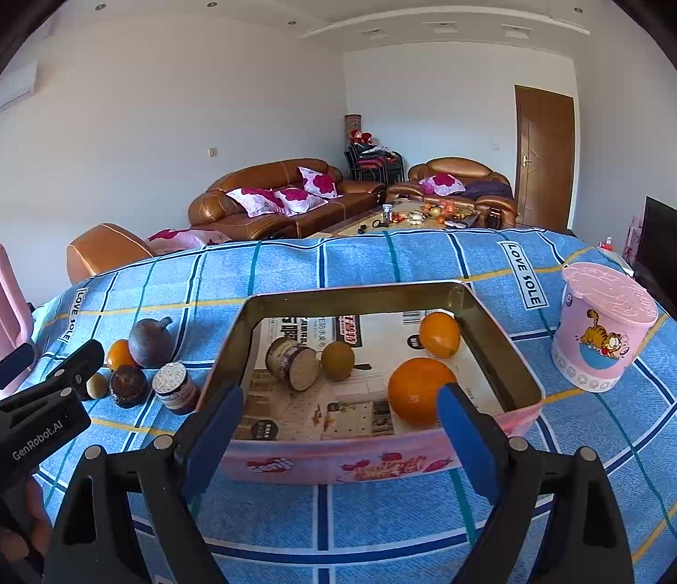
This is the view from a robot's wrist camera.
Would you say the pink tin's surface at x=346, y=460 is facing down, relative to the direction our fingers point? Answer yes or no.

Yes

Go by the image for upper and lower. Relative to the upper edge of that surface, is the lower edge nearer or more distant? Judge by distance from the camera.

More distant

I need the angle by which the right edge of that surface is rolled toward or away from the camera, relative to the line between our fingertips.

Away from the camera by 1°

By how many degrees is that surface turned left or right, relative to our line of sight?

Right by 4°

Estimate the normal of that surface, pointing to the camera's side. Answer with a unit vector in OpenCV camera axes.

(0.02, 0.45, -0.89)

